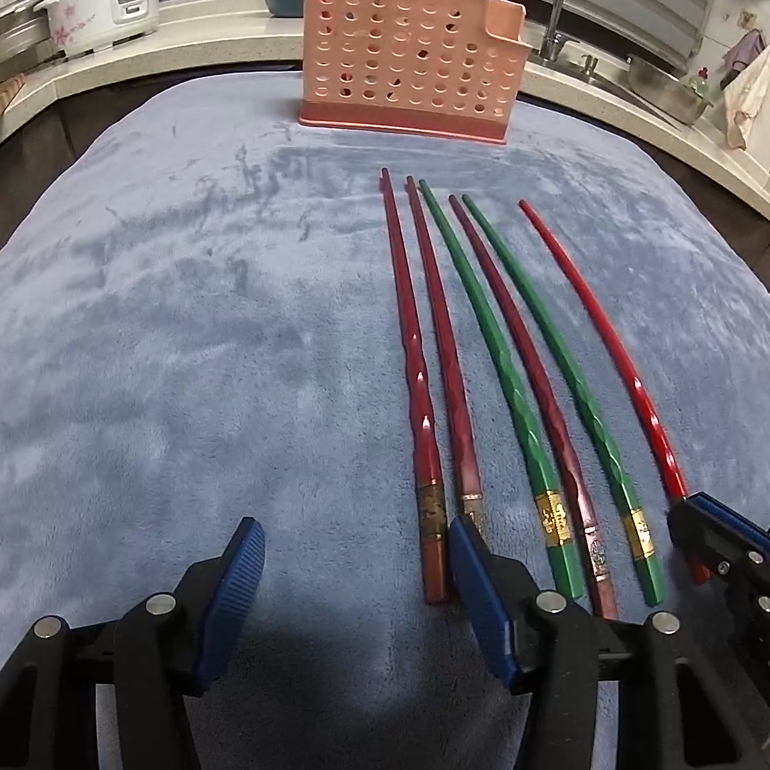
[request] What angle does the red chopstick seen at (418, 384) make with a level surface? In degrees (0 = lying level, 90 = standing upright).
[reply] 0°
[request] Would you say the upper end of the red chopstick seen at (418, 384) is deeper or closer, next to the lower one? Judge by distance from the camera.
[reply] deeper
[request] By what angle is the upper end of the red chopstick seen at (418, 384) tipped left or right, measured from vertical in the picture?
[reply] 7° left
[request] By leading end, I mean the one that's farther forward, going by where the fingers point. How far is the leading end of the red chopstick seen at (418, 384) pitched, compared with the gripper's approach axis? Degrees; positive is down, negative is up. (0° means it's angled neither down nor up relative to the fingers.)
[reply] -46
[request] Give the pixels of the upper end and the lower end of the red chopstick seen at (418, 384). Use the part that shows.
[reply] (382, 168) and (439, 603)
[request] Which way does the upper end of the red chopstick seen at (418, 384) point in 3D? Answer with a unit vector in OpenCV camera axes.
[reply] (-0.07, -0.84, 0.55)
